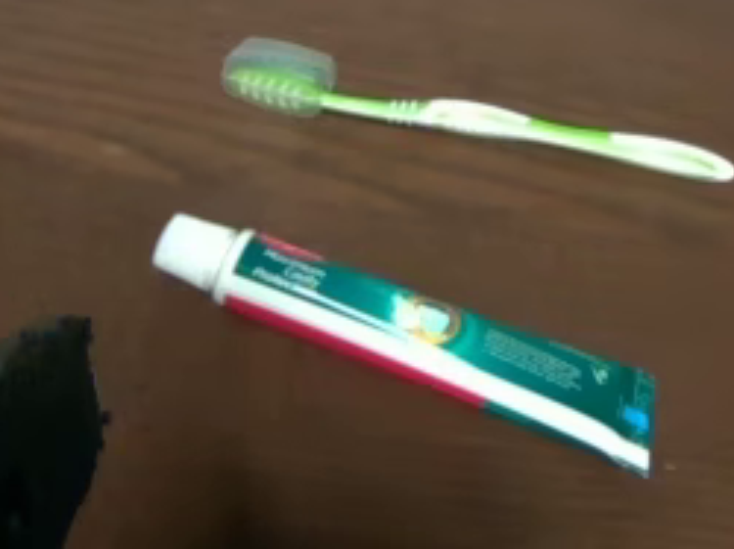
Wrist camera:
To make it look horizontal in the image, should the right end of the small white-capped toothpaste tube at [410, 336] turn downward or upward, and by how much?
turn it 21° up
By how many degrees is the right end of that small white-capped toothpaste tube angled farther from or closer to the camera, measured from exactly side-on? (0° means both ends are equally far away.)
1° closer
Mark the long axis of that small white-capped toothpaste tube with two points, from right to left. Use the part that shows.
[660, 431] and [160, 238]
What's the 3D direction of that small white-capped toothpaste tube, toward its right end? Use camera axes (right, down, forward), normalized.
(0.93, 0.37, -0.07)
